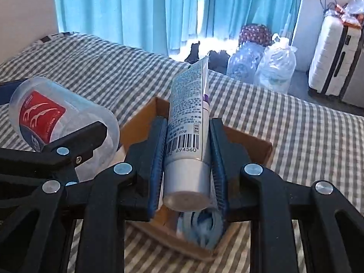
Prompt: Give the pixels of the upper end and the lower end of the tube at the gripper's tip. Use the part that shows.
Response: (194, 56) and (183, 212)

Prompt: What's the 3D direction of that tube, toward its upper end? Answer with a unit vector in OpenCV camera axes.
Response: [0.07, -0.80, 0.59]

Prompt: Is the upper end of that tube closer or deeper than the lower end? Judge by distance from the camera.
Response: Deeper.

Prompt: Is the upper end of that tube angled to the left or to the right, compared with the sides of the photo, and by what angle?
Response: 4 degrees right.

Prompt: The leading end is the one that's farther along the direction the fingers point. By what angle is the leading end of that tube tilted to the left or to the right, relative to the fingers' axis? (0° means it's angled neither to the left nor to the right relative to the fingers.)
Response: 4 degrees right.

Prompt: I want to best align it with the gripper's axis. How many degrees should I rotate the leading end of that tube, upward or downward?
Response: Turn it 21 degrees down.

